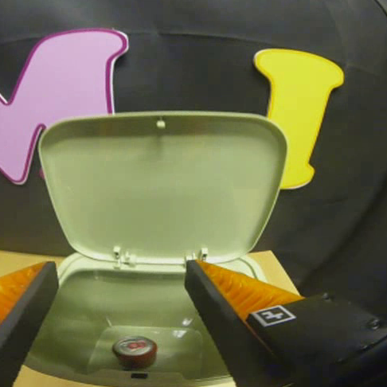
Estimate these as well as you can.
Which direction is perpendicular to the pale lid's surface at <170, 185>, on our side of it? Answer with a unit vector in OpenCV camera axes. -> x=0.12, y=0.54, z=-0.83
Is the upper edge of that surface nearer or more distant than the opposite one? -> nearer
